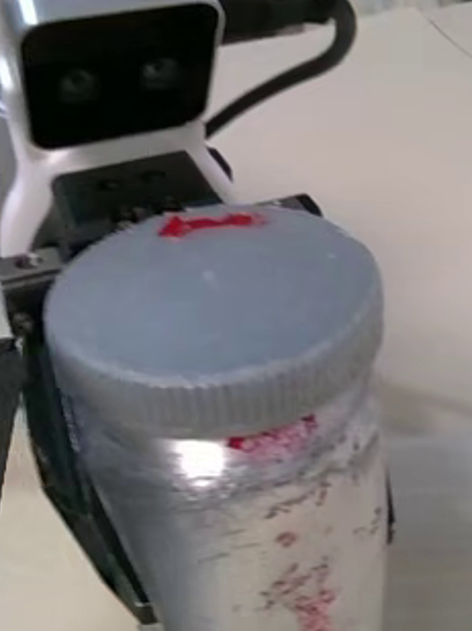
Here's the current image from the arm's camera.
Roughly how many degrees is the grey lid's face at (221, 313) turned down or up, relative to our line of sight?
up by 55 deg
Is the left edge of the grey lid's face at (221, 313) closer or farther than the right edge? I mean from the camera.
farther
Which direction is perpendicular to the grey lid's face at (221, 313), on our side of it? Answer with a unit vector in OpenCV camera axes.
[-0.11, -0.81, -0.58]
